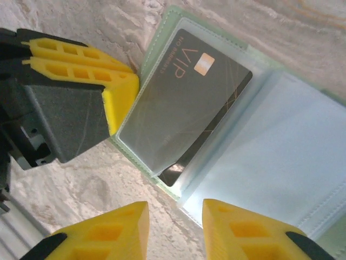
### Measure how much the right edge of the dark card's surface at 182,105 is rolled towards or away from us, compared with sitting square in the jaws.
24° towards us

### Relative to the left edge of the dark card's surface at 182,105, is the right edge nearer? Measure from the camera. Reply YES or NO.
YES

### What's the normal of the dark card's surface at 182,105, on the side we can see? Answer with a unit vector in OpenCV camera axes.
[-0.41, 0.06, -0.91]

